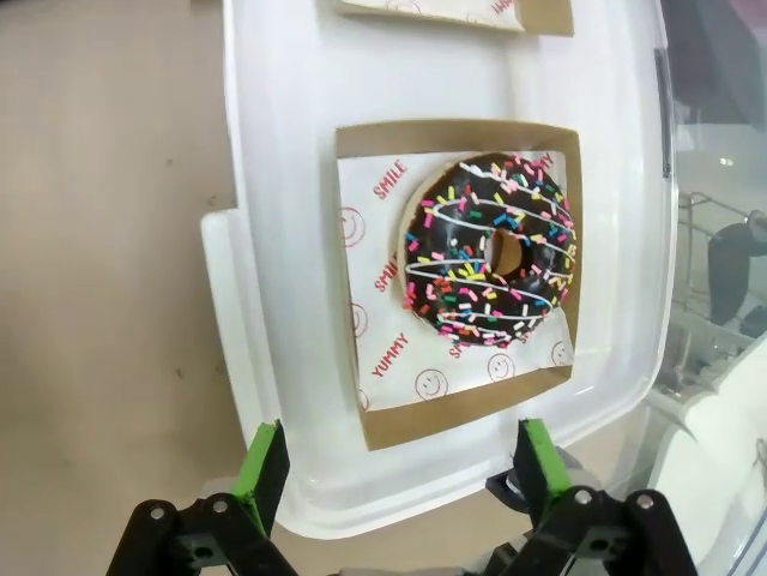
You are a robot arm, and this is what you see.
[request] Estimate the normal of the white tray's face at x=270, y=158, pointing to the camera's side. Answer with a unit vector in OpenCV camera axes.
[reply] (0.37, 0.20, -0.91)
